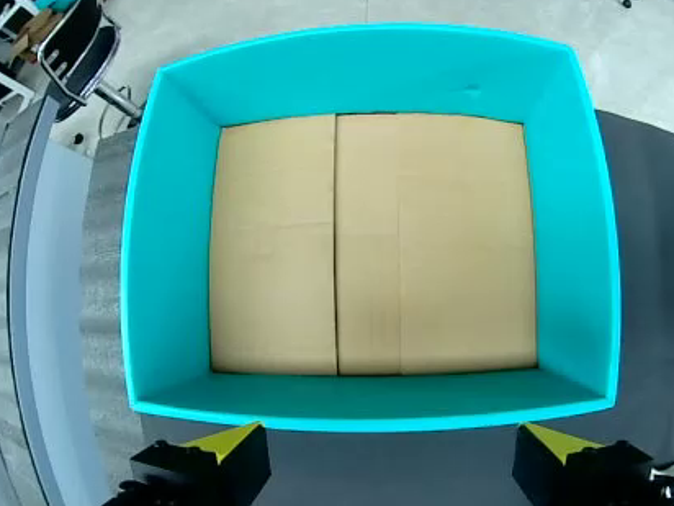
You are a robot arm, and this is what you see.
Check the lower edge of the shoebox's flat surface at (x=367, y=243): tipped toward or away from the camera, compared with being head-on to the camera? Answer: toward the camera
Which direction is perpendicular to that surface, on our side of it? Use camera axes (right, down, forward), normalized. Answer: x=-0.14, y=-0.13, z=-0.98
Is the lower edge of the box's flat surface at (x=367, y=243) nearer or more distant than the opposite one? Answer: nearer
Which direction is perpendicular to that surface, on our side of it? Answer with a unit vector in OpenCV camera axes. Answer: x=-0.14, y=-0.13, z=-0.98
